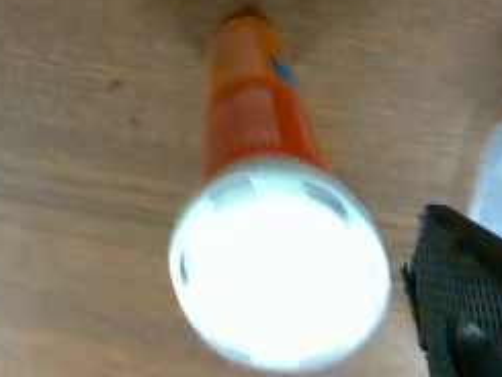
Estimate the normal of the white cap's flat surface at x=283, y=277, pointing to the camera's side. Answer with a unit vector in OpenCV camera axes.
[-0.02, 0.40, -0.92]

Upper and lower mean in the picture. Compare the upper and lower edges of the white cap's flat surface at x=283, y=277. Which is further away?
The lower edge

